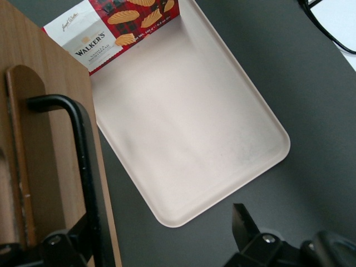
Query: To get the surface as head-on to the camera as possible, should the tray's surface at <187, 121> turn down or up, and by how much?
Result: turn it down by 5 deg
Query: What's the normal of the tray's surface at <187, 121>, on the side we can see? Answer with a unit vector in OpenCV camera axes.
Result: [-0.06, -0.04, -1.00]
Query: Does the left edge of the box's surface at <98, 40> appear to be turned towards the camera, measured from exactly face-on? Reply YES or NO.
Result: YES
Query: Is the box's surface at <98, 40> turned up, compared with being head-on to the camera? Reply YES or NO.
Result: NO
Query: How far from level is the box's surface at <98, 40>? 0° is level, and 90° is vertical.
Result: 87 deg
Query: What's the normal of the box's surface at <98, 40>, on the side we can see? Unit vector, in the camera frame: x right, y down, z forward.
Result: [0.59, 0.80, -0.13]
